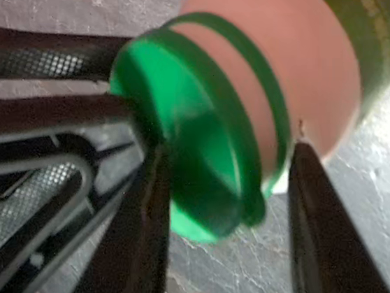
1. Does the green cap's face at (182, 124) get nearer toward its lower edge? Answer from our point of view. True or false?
false
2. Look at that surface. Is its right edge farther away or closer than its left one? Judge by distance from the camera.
closer
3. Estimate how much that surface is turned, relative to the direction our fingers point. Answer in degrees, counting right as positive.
-42
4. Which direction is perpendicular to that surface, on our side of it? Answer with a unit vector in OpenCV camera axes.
x=-0.67, y=0.36, z=-0.65
